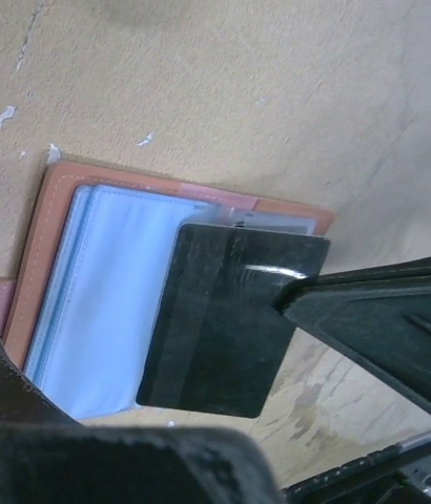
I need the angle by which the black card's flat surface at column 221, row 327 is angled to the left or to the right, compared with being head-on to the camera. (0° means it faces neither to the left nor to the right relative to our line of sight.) Right by 24°
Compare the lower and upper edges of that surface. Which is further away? Lower
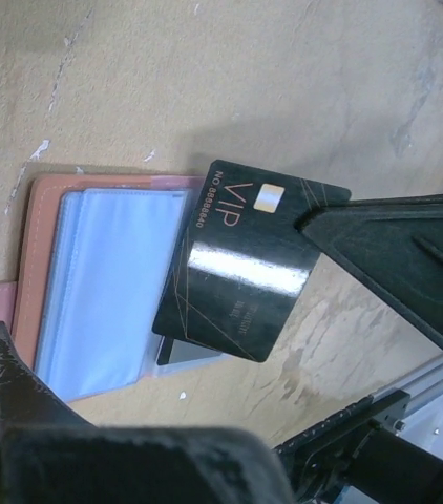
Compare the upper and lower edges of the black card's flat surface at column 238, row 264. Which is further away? Lower
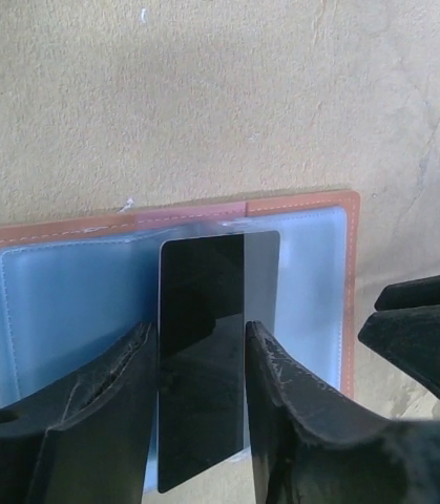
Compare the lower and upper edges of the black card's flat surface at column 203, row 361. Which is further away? Lower
